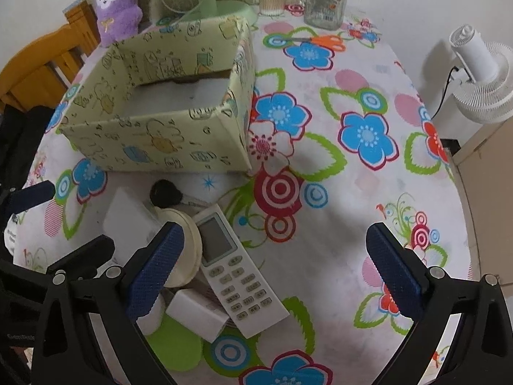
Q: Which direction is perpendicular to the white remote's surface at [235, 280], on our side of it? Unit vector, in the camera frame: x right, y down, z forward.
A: [-0.08, -0.36, -0.93]
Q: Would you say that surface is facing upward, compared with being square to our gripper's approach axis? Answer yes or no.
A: yes
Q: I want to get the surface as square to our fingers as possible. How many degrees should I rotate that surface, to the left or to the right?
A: turn it 1° to the right
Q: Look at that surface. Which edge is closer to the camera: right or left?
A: the right edge
